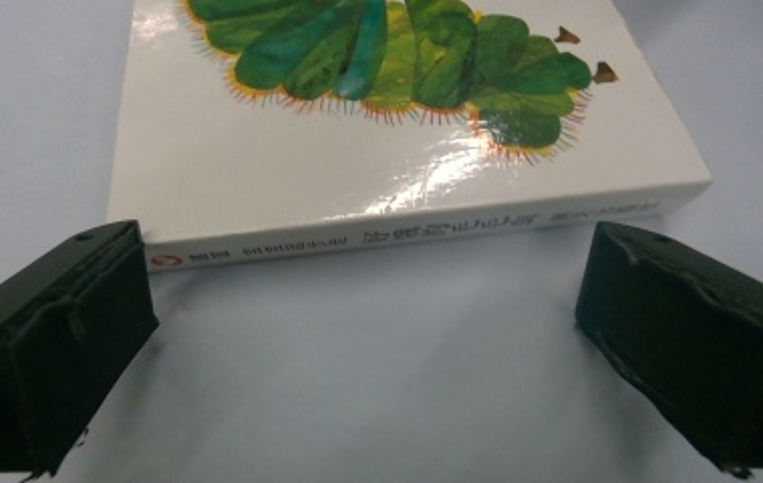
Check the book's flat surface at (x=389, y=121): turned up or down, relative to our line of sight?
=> Up.
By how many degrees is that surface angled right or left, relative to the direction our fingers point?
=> Left by 2°.
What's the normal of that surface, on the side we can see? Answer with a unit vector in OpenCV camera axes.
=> (0.07, -0.38, -0.92)
